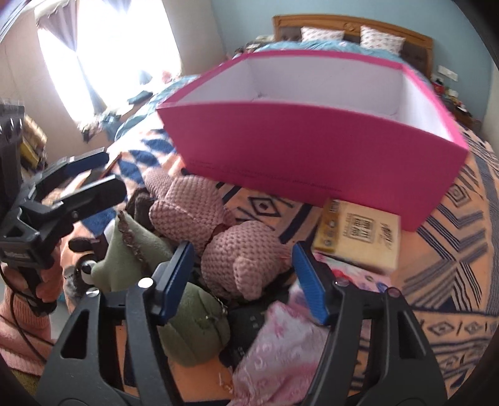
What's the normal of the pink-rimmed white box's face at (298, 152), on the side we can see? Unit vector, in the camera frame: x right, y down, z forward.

[-0.43, 0.77, -0.48]

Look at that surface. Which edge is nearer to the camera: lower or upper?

upper

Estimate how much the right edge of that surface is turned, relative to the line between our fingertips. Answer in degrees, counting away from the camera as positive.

-27

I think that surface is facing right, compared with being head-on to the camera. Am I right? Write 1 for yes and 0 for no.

0

